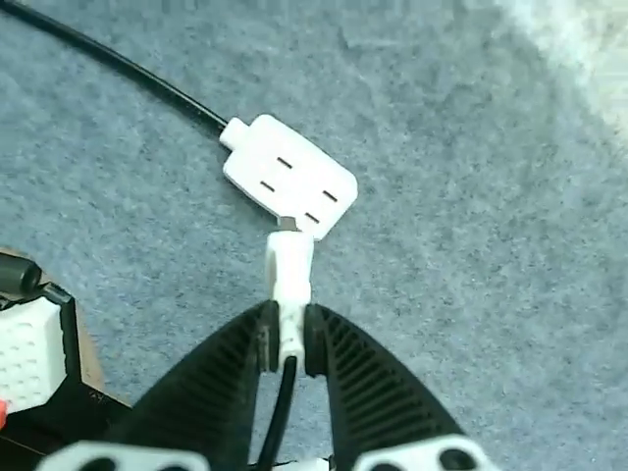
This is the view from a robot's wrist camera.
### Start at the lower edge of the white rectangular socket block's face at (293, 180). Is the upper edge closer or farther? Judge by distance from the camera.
closer

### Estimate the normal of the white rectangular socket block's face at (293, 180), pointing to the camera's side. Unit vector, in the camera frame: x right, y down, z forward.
(-0.08, 0.37, -0.93)

